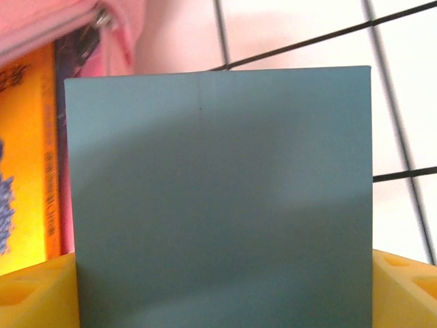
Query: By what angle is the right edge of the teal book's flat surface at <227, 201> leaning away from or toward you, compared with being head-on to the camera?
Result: 2 degrees away from me
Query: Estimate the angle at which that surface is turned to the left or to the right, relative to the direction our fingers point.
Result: 1 degree to the right
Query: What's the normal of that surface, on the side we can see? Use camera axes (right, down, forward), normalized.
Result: (0.00, 0.02, -1.00)
